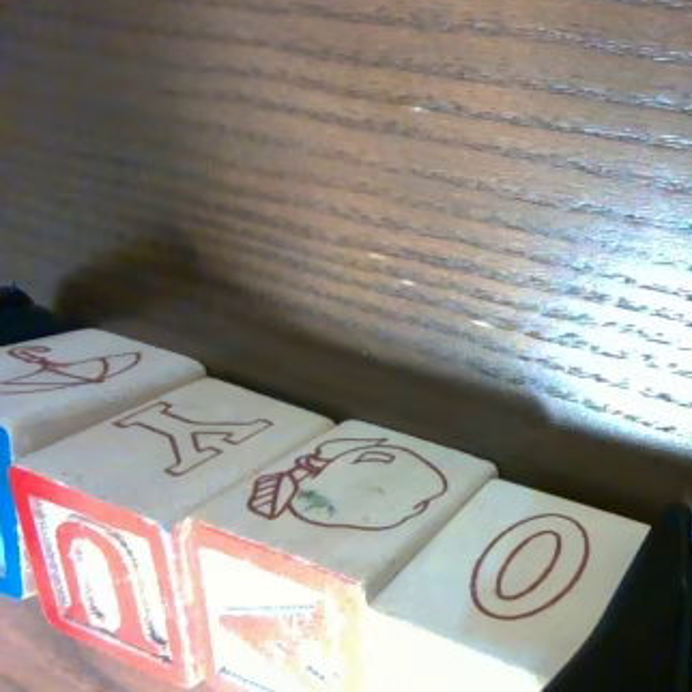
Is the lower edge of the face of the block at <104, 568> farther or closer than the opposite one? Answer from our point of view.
Farther
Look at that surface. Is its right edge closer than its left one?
Yep
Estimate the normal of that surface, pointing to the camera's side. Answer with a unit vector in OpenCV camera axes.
x=-0.68, y=0.29, z=-0.67
